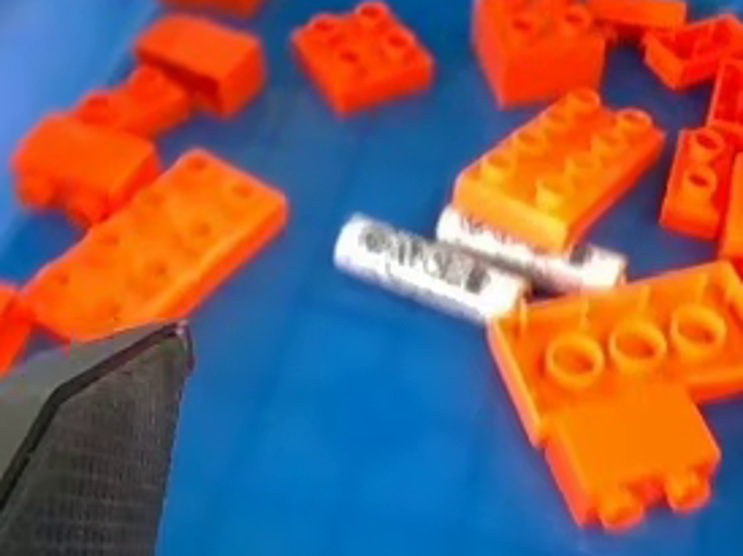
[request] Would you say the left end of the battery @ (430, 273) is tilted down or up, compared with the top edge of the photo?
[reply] Up.
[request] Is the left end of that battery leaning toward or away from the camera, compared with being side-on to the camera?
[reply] Away from the camera.
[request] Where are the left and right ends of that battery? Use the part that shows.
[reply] (338, 237) and (521, 308)
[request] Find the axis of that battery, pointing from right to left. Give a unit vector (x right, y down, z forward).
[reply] x=-0.88, y=-0.35, z=0.31
